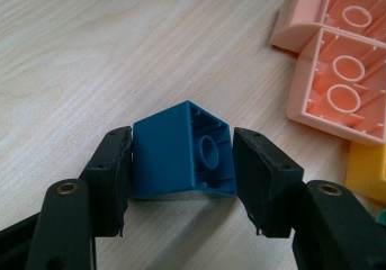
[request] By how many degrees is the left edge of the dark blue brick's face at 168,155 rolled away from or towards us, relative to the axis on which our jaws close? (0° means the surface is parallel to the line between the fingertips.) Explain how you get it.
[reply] Normal (right, down, forward): x=-0.55, y=-0.27, z=-0.79
Line between the fingertips: x=0.99, y=0.00, z=0.13
Result: 40° away
